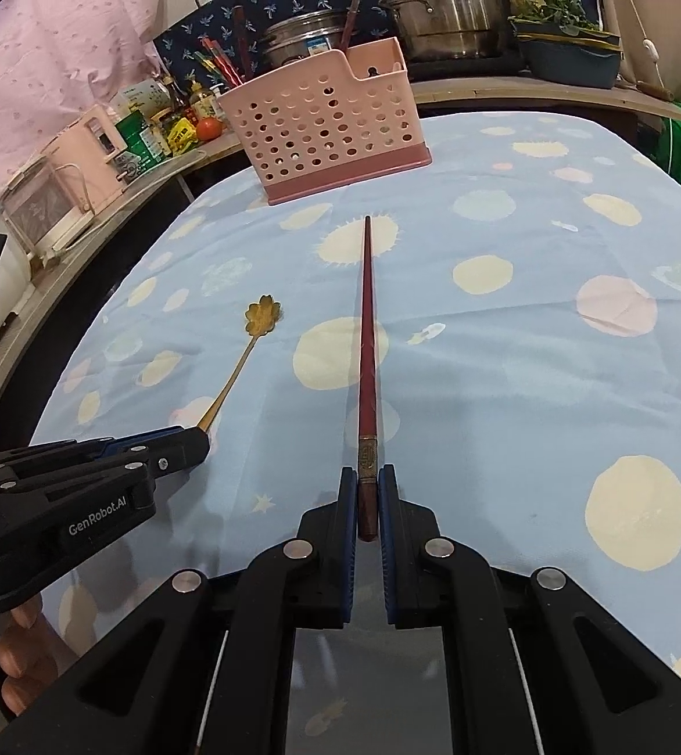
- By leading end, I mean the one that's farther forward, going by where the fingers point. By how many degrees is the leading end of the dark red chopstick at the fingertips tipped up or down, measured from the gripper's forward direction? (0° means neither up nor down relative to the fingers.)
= up by 35 degrees
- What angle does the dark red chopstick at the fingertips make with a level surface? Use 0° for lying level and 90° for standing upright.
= 4 degrees
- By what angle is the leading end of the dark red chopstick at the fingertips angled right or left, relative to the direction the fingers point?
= 0 degrees
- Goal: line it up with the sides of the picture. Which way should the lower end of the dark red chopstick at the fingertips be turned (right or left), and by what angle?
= 0 degrees
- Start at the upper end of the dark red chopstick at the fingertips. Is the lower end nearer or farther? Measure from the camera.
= nearer
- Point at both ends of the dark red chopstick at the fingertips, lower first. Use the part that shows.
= 368,541 and 367,216
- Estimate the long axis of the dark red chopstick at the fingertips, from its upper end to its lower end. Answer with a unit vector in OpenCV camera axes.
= (-0.05, 0.75, -0.66)
